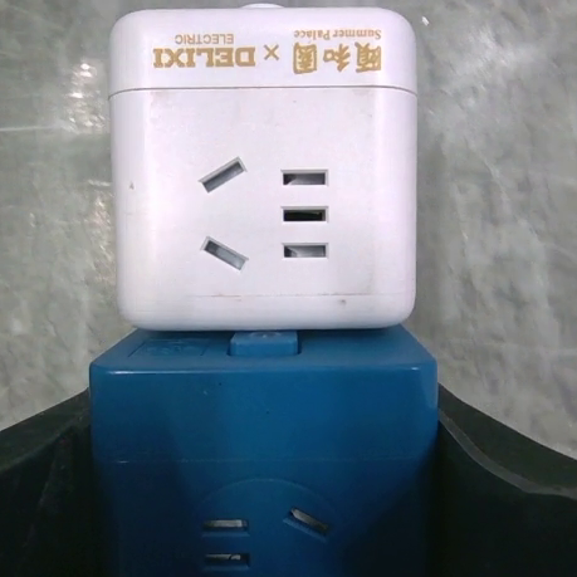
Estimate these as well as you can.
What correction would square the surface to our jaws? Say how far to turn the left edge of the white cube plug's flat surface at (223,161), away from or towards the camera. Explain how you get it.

Normal (right, down, forward): x=-0.01, y=0.05, z=-1.00
Line between the fingertips: x=1.00, y=0.00, z=-0.02
Result: Turn it away from the camera by 1°.

